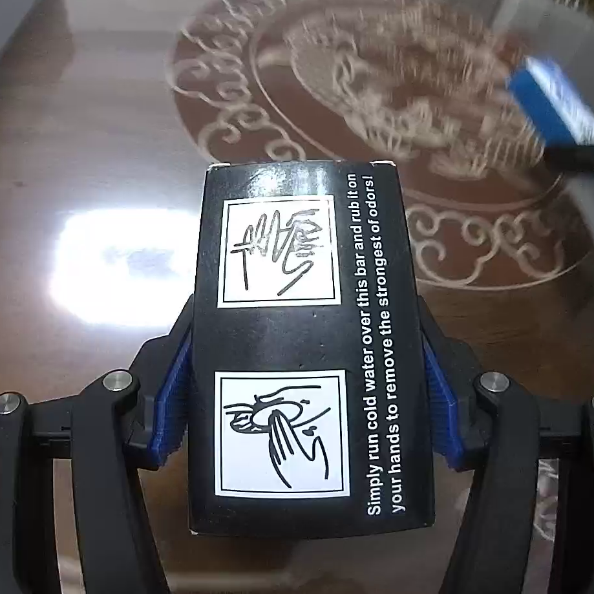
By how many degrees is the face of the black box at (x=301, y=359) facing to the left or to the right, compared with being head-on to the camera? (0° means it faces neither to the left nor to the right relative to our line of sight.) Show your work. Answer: Normal (right, down, forward): [-0.03, -0.34, -0.94]
Result: Left by 1 degree
